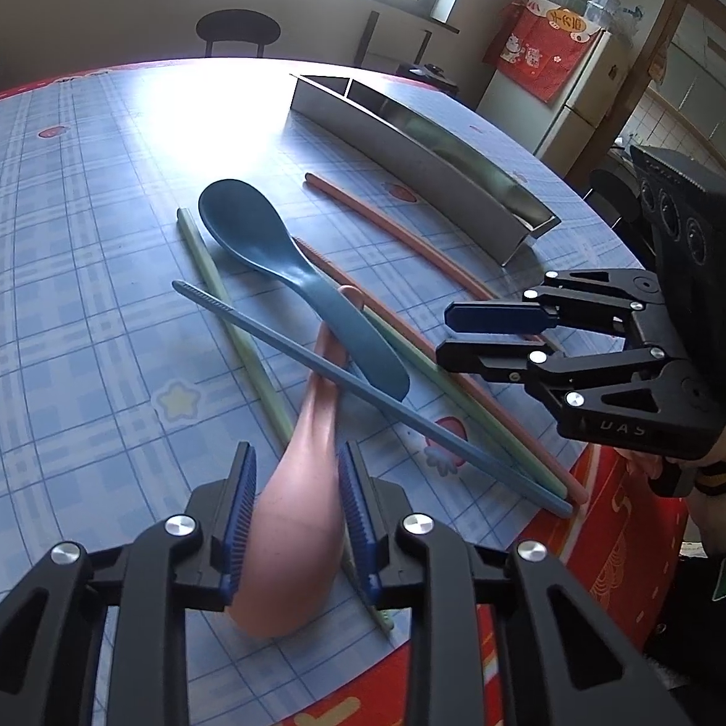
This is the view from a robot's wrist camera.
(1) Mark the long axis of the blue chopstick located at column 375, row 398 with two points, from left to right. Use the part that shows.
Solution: column 173, row 281 and column 573, row 514
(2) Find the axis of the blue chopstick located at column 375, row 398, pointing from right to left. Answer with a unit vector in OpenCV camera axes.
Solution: [-0.86, -0.50, -0.08]
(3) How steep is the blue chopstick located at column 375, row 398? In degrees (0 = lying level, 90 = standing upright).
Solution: 0 degrees.
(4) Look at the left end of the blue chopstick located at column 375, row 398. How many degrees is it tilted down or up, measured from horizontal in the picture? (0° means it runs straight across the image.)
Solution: 30 degrees up.
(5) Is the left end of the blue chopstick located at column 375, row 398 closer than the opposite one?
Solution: Yep.
